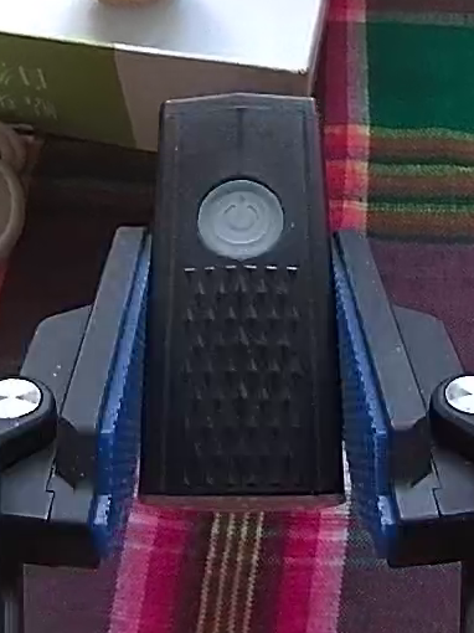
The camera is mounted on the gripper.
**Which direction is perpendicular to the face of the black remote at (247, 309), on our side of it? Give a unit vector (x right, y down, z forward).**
[-0.06, -0.31, -0.95]

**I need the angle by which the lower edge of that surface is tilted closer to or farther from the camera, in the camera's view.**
closer by 18°

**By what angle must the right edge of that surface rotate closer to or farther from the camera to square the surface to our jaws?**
turn it farther from the camera by 4°

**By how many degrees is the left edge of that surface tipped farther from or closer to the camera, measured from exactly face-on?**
farther by 3°

